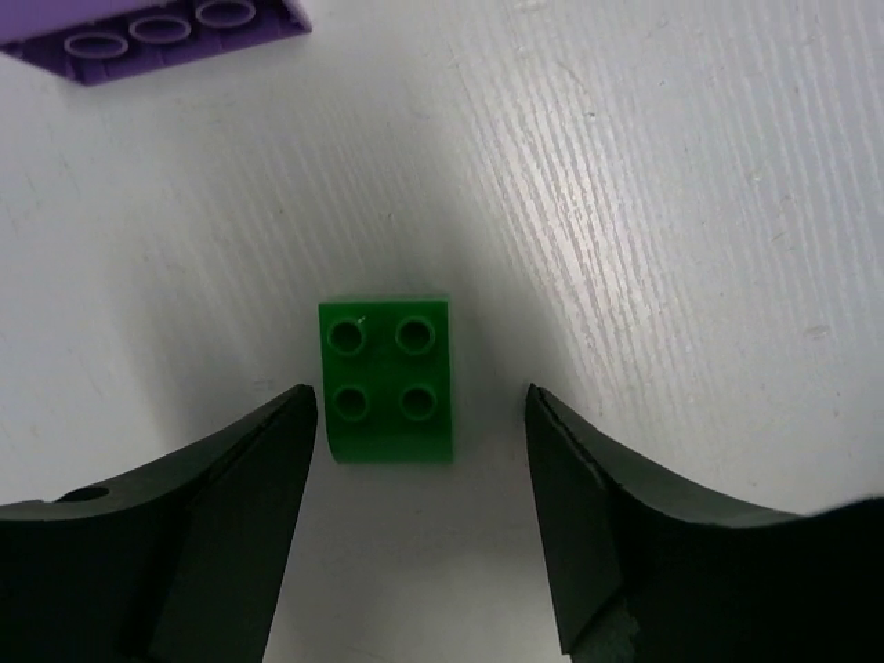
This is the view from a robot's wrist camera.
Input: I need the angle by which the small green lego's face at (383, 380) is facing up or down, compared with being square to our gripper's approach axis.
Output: 40 deg up
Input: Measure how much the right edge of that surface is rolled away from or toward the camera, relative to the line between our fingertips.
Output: 3 deg toward
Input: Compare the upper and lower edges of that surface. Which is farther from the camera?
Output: lower
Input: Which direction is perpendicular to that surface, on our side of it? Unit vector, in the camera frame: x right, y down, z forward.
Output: [-0.05, 0.18, -0.98]
